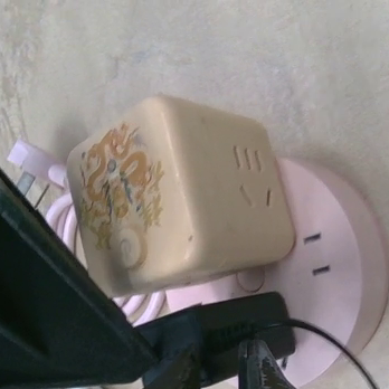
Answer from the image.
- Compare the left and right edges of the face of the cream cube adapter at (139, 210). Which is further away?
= left
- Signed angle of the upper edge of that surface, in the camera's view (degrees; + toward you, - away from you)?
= -2
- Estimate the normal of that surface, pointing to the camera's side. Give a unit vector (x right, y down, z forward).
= [-0.65, -0.05, -0.76]
